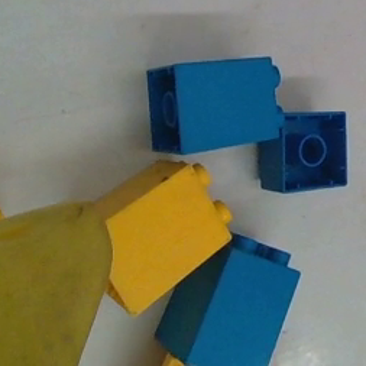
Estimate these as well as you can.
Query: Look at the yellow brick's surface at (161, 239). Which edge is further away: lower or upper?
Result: lower
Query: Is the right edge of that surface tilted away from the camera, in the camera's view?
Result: yes
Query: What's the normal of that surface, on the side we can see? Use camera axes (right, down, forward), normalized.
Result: x=0.35, y=0.09, z=-0.93
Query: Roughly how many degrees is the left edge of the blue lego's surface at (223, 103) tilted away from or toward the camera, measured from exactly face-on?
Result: 24° toward
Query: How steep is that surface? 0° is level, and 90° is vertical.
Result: 0°
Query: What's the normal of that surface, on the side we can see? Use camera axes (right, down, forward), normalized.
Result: x=0.35, y=0.11, z=-0.93
